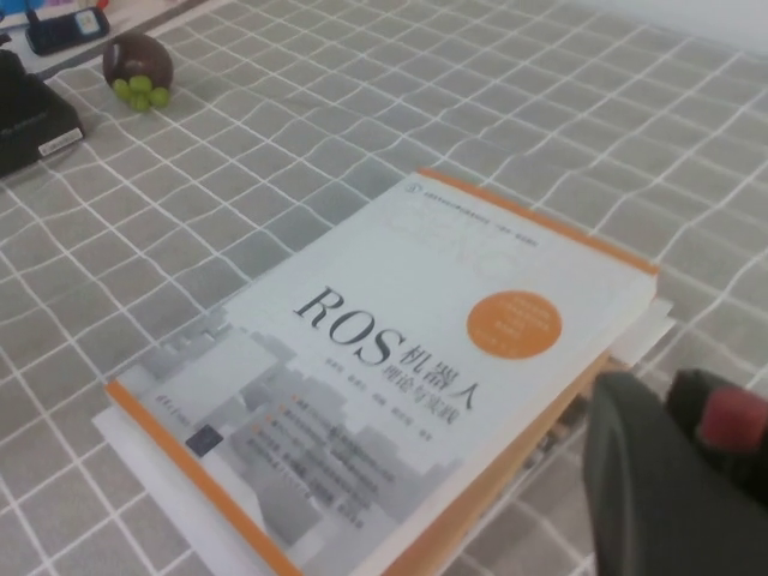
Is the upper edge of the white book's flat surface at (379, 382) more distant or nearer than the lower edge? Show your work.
Normal (right, down, forward): [-0.12, -0.71, -0.69]
Result: more distant
